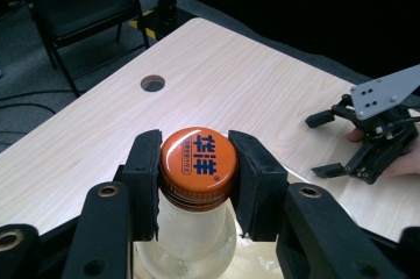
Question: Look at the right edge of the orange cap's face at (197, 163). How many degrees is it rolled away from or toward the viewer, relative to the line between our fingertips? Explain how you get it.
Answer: Normal (right, down, forward): x=0.11, y=-0.63, z=-0.77
Line between the fingertips: x=0.99, y=0.00, z=0.14
Result: 0°

